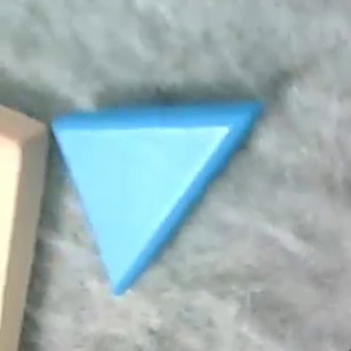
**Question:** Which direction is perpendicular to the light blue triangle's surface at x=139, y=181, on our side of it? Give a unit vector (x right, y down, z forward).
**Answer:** [-0.43, 0.40, -0.81]

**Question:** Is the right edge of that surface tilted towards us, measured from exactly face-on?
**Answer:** yes

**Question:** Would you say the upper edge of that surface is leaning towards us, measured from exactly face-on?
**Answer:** yes

